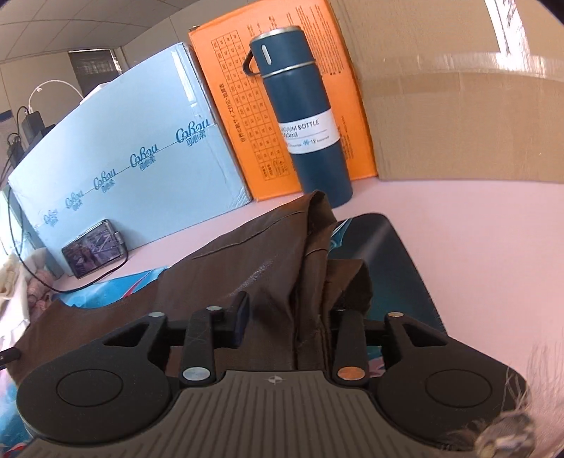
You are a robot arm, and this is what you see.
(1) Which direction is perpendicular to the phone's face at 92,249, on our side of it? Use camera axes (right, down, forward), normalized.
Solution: [0.03, 0.31, -0.95]
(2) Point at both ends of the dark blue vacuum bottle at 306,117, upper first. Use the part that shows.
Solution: 273,29 and 332,207
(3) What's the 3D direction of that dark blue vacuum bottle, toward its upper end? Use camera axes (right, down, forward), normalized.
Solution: [-0.32, -0.80, -0.51]
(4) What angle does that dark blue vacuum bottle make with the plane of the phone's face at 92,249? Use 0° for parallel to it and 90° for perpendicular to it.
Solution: 13°.
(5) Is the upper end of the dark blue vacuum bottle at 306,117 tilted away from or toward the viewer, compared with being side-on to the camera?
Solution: Toward the viewer.
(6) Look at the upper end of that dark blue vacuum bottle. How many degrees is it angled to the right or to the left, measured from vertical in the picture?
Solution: To the left by 18°.
